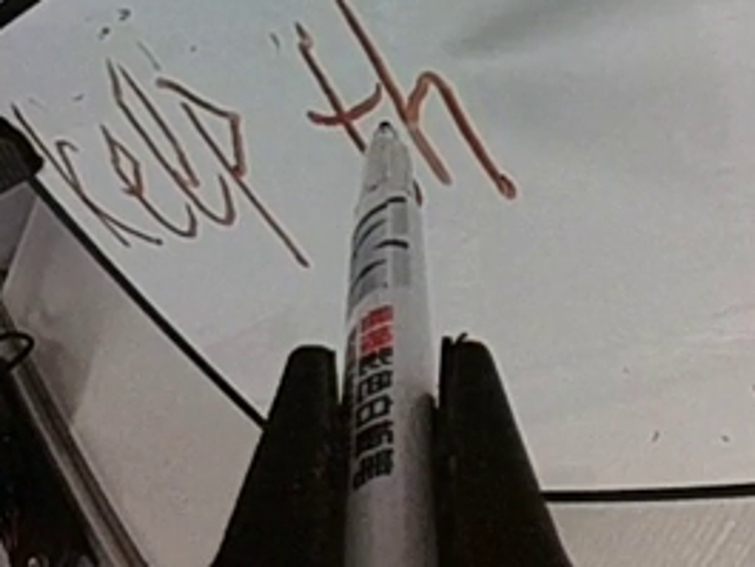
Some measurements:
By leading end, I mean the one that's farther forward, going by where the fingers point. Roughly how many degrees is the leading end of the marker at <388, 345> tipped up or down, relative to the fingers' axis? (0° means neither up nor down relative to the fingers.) 24° down
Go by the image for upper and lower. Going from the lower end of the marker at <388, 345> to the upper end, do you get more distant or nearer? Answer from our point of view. more distant
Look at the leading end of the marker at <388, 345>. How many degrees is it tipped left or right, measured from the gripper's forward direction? 1° left
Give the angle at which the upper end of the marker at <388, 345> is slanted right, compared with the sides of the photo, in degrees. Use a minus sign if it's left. -1
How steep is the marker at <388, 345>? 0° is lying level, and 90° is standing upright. 32°
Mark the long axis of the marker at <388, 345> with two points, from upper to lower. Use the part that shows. <385, 123> and <392, 566>
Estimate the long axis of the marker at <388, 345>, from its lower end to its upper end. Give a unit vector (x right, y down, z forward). (0.00, -0.44, 0.90)
